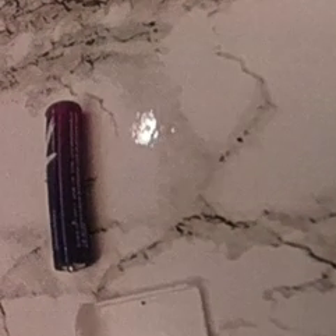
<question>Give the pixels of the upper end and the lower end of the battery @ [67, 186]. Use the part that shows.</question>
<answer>[64, 100] and [76, 270]</answer>
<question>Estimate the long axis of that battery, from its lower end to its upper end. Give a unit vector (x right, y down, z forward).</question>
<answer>(-0.12, -0.95, 0.30)</answer>
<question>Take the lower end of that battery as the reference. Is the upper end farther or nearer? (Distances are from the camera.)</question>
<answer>farther</answer>
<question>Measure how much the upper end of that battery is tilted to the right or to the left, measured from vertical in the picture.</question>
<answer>4 deg left</answer>
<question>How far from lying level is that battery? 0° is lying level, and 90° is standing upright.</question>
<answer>2 deg</answer>
